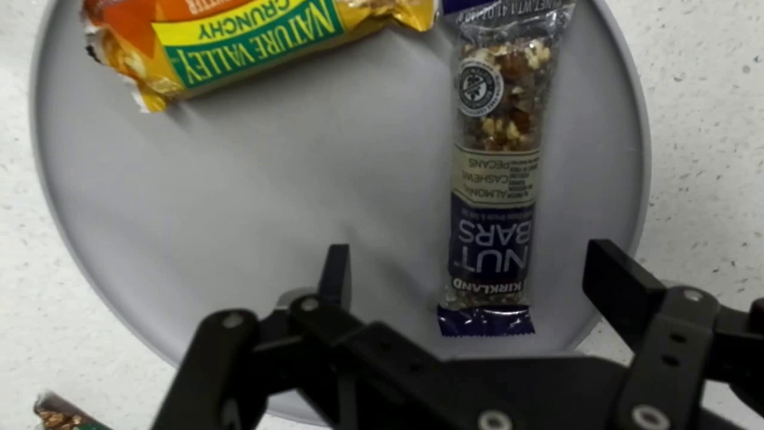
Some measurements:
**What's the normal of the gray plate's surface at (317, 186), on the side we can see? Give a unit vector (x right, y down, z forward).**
[-0.12, 0.42, -0.90]

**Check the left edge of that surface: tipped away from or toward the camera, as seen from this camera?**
Away.

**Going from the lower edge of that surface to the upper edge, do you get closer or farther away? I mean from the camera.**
Closer.

